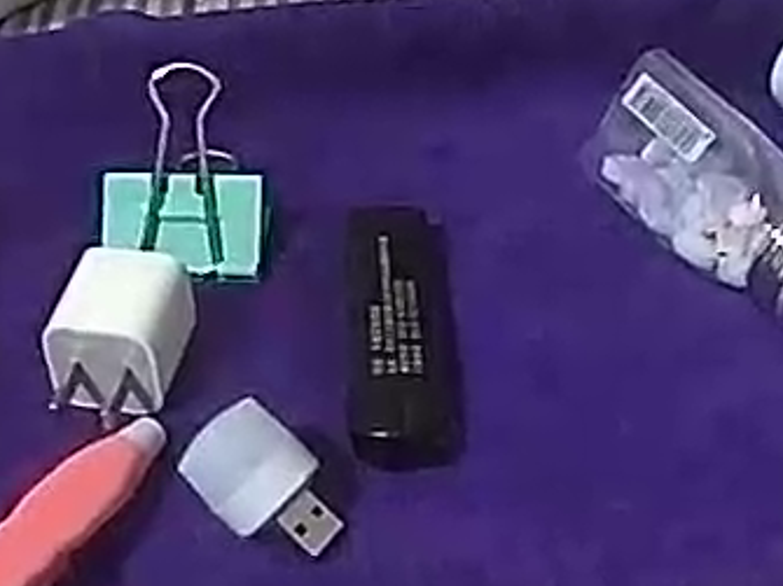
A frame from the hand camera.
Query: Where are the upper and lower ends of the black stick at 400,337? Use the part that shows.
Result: 394,206 and 406,469
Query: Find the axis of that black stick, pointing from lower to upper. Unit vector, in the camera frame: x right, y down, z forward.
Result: (-0.03, -0.70, 0.72)
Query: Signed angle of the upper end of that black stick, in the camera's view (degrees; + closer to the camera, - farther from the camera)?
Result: -44
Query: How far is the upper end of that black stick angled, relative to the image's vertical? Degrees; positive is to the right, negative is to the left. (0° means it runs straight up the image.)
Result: -3
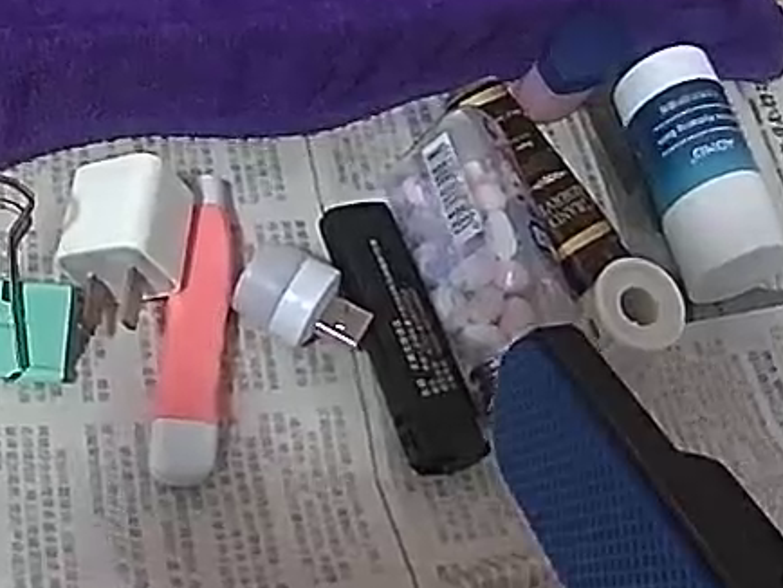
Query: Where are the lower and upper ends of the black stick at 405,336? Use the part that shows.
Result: 457,474 and 350,198
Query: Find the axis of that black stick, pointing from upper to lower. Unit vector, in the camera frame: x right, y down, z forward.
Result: (0.36, 0.87, -0.34)
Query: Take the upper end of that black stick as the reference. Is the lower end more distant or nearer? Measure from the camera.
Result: Nearer.
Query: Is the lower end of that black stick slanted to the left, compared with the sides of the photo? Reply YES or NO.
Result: NO
